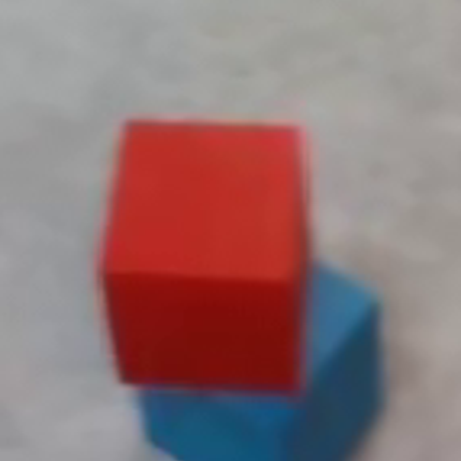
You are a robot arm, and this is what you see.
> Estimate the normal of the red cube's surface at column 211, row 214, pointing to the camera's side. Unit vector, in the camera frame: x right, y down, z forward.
[-0.10, -0.59, -0.80]
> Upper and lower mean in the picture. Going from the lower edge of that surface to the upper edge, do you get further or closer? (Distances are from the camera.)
Further.
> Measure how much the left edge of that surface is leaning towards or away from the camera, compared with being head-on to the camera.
Away from the camera by 8 deg.
